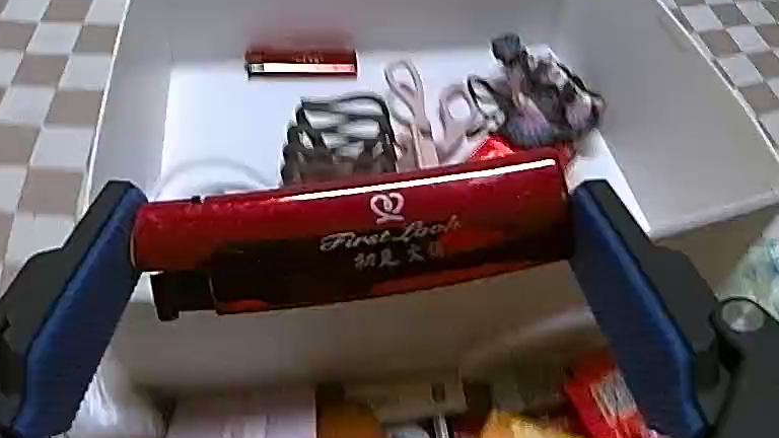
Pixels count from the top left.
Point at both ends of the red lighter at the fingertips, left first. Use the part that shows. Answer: x=134, y=265 and x=569, y=204
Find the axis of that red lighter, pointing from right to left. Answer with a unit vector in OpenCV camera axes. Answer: (-0.99, 0.15, -0.06)
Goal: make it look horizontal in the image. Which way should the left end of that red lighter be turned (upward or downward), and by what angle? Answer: Turn it 8 degrees up.
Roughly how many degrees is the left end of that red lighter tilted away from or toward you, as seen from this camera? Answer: 0 degrees.
